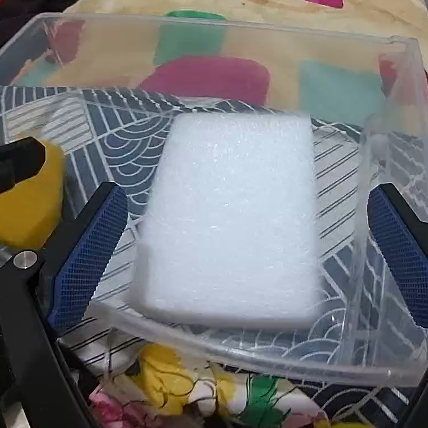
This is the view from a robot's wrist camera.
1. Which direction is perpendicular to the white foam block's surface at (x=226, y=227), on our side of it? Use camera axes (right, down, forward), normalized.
x=-0.10, y=-0.40, z=-0.91
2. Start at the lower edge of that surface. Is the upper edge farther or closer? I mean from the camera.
farther
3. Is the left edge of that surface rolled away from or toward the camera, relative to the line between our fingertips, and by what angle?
2 degrees away
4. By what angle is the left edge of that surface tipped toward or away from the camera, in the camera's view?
5 degrees away
